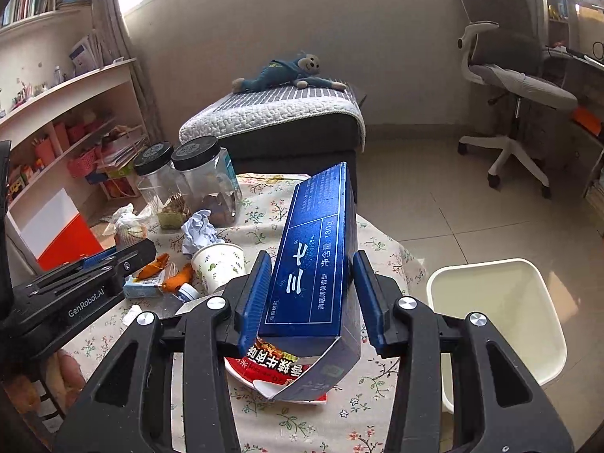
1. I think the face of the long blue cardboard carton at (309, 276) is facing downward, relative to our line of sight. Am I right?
no
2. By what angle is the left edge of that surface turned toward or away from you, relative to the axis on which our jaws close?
away by 22 degrees
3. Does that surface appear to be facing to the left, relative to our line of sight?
yes
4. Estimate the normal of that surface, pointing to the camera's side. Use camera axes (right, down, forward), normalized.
x=-0.39, y=-0.69, z=-0.61
